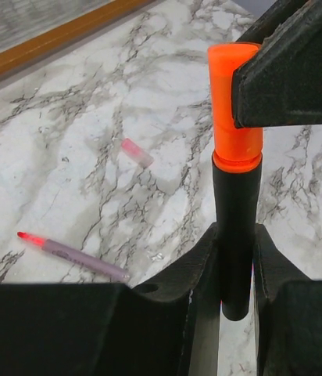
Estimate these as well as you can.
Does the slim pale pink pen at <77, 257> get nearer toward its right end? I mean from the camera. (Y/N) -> Y
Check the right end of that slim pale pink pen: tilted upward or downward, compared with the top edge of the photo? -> Down.
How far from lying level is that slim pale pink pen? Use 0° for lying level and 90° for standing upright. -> 0 deg.
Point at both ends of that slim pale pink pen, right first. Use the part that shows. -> <129, 278> and <17, 233>
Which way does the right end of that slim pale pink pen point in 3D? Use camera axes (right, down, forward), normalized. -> (0.90, 0.42, -0.12)
